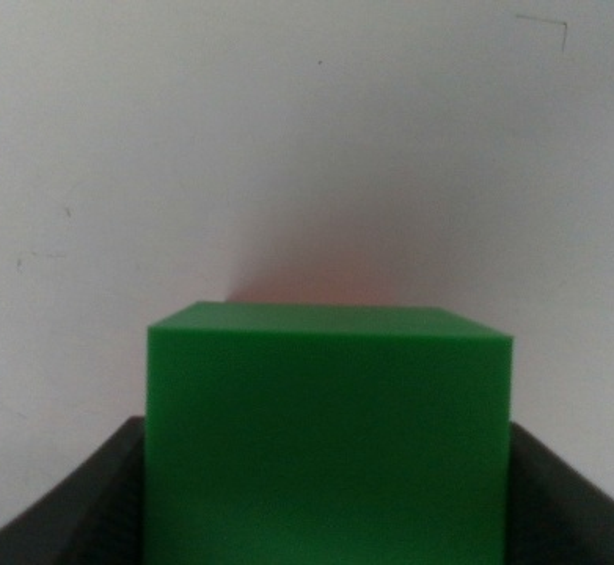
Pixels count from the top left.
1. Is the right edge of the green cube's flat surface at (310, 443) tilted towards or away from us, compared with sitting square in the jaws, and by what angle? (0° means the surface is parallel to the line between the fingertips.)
away by 1°
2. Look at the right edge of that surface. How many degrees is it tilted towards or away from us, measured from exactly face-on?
away by 4°
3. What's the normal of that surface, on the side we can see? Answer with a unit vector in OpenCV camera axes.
(0.06, -0.07, -1.00)
